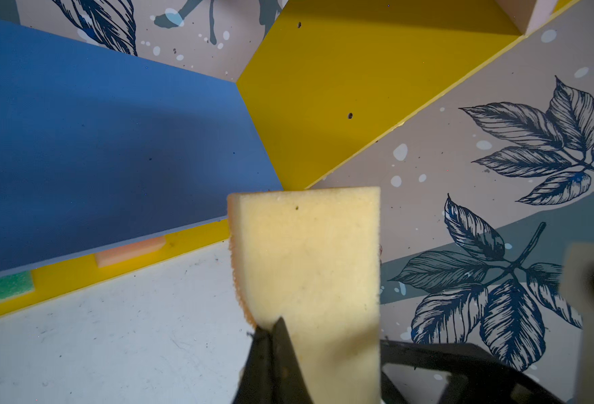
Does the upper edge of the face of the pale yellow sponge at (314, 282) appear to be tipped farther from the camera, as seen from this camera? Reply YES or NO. NO
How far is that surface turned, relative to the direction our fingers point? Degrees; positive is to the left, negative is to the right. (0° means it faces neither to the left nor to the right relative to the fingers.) -26
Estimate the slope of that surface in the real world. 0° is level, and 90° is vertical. 35°
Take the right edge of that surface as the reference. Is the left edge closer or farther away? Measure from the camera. Closer
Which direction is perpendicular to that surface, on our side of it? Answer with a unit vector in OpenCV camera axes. [0.53, 0.08, -0.84]
